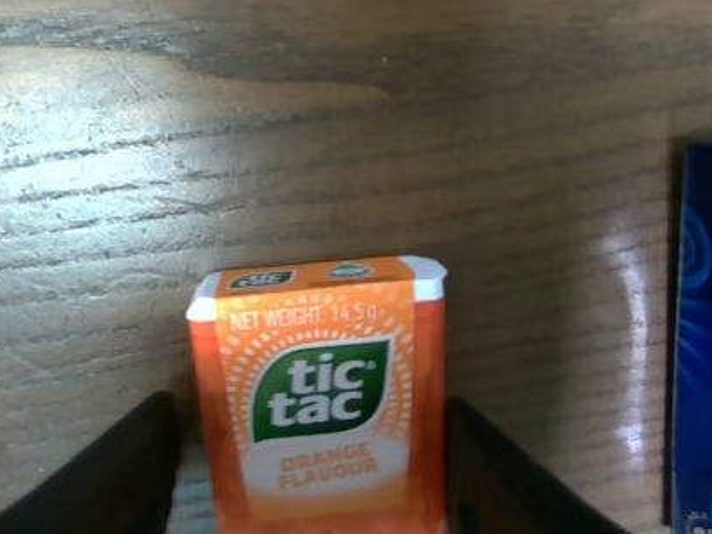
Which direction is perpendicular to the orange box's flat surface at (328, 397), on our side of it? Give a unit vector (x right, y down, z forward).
[0.16, 0.24, -0.96]
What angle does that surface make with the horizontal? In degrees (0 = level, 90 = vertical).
1°
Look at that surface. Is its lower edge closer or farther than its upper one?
farther
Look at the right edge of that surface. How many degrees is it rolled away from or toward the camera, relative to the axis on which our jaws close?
7° away from the camera
